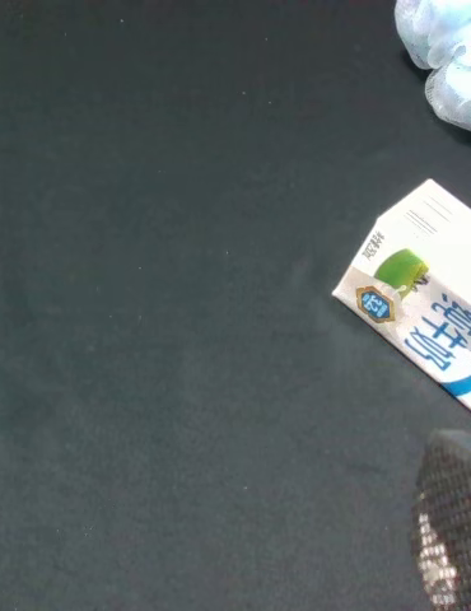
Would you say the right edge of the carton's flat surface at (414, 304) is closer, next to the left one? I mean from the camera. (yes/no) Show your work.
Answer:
Normal (right, down, forward): x=-0.65, y=0.55, z=-0.53
Result: Yes
